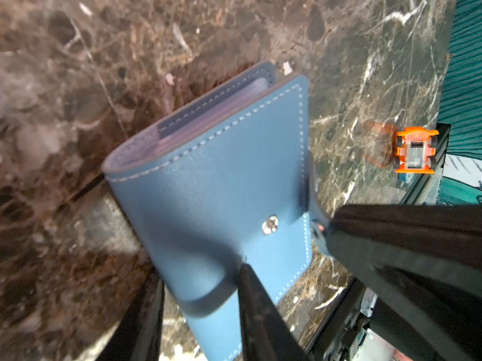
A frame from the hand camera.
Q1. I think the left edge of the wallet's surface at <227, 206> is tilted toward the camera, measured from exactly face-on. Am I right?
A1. yes

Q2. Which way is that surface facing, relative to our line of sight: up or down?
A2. down

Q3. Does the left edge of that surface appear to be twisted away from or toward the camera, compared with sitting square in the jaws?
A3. toward

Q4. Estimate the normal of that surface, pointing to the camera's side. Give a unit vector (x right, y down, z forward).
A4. (0.65, 0.37, -0.66)

